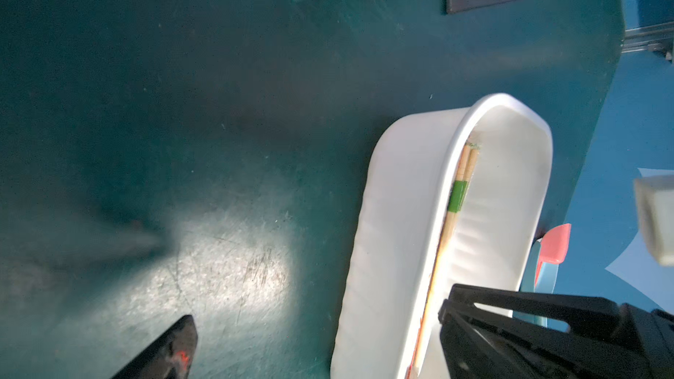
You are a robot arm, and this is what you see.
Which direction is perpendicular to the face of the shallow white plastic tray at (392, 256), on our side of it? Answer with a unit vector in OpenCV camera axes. [-0.87, -0.08, -0.48]
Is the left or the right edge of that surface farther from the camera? left
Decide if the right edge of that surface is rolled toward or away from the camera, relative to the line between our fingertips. toward
